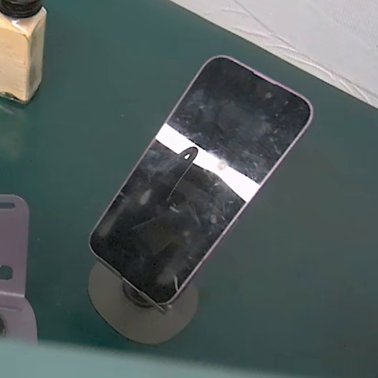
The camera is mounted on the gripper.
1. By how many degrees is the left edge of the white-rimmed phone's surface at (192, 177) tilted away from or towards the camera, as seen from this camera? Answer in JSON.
{"direction": "away", "degrees": 8}
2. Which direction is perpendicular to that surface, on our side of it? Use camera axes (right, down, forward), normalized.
x=-0.15, y=-0.07, z=-0.99
